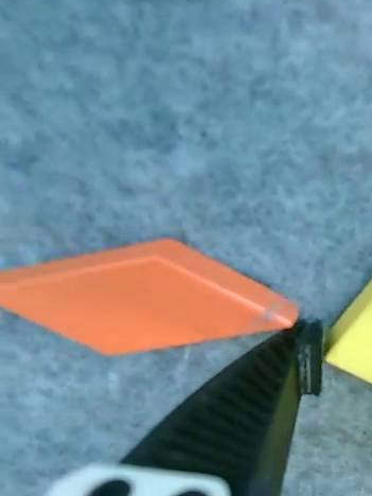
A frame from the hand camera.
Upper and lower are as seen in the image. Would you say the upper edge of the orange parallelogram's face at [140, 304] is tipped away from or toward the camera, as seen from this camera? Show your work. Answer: Normal (right, down, forward): [-0.28, 0.58, -0.77]
Result: toward the camera
